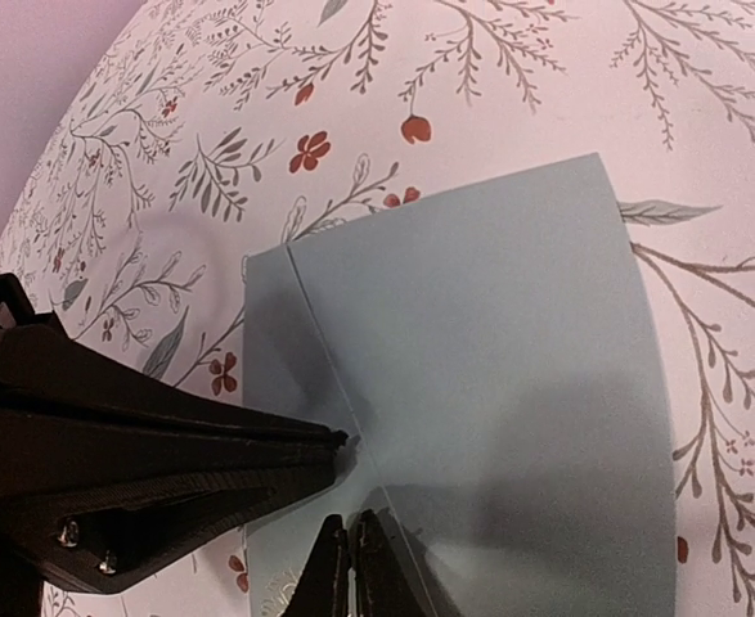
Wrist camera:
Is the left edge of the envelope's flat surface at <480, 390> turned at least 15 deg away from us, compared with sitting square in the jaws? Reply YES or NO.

YES

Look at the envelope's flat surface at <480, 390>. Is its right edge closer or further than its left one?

Closer.

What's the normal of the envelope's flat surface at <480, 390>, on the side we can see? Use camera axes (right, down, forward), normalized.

[-0.46, -0.27, -0.85]

